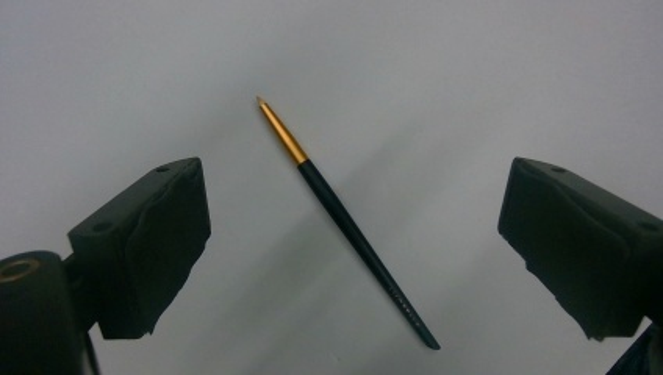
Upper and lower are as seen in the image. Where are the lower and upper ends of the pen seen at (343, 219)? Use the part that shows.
(435, 351) and (257, 98)
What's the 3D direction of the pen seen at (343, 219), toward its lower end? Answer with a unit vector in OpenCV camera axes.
[0.58, 0.82, -0.05]
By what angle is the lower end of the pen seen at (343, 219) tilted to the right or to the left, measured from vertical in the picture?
35 degrees right
